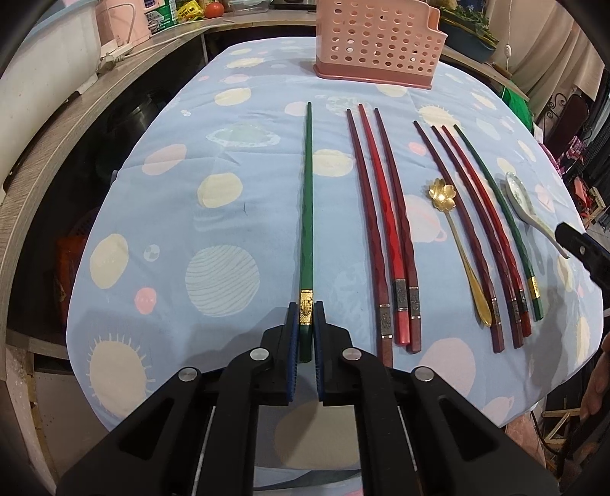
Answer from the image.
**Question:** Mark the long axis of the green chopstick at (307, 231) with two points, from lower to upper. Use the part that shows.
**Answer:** (304, 362) and (309, 102)

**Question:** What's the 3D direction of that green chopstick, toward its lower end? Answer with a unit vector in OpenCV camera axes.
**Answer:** (-0.02, 0.89, -0.45)

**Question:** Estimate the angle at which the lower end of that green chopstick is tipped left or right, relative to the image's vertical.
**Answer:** 1° left

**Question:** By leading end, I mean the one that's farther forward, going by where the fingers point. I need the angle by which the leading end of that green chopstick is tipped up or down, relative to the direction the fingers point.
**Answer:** 48° up

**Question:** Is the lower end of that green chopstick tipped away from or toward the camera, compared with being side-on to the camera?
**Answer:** Toward

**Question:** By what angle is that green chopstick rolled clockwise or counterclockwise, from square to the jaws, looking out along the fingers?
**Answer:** 1° clockwise

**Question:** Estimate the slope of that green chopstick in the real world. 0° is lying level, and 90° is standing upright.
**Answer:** 1°

